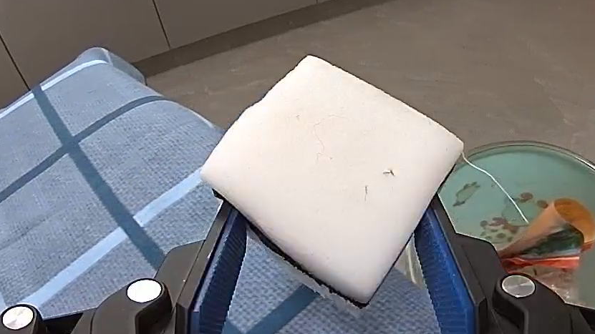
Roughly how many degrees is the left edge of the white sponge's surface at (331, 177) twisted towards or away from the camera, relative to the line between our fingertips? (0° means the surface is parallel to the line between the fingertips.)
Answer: 0 degrees
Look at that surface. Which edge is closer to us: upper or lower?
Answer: lower
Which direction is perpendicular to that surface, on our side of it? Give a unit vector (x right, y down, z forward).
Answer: [-0.04, -0.47, -0.88]
